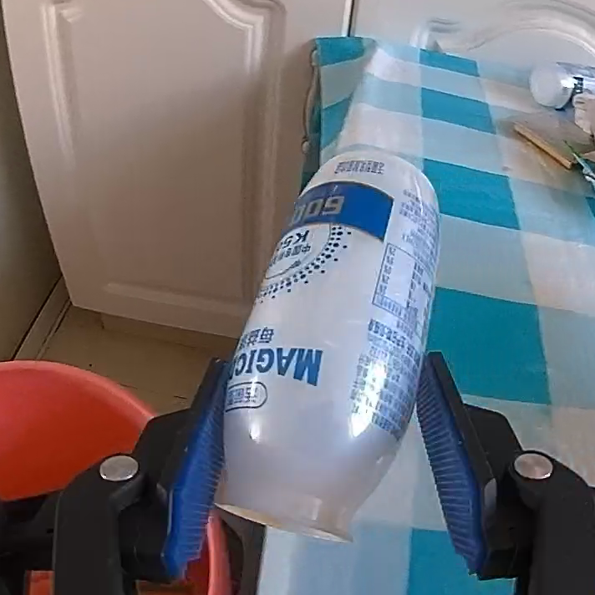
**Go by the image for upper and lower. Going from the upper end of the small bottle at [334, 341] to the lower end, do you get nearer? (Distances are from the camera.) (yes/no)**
yes

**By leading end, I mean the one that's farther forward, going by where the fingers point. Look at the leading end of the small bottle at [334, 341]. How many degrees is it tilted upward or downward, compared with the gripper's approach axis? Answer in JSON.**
{"direction": "up", "degrees": 40}

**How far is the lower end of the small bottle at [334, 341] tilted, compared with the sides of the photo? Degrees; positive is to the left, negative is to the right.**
13

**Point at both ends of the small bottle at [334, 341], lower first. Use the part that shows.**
[290, 530] and [376, 150]

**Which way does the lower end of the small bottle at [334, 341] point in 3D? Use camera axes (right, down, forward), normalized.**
x=-0.24, y=0.86, z=-0.46

